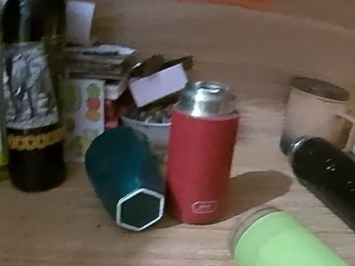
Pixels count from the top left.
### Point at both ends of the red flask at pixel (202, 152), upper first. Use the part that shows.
(211, 82) and (193, 224)

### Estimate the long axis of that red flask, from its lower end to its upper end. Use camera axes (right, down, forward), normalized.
(0.09, -0.95, -0.29)

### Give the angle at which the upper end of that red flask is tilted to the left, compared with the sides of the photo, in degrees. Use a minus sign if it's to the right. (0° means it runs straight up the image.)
-7

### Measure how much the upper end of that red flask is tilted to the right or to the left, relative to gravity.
0°

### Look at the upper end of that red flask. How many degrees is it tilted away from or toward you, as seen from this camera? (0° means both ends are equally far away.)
toward me by 21°

